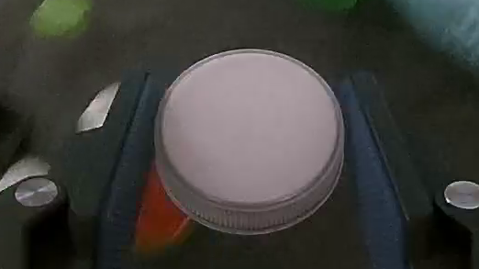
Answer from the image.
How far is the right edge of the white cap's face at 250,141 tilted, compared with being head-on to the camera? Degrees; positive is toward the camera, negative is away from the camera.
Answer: 3
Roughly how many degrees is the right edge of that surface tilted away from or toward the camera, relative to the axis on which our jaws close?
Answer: toward the camera by 4 deg
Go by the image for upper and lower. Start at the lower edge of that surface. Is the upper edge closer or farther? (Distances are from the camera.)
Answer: farther
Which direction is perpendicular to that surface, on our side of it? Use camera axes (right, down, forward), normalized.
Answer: (-0.07, -0.44, -0.89)
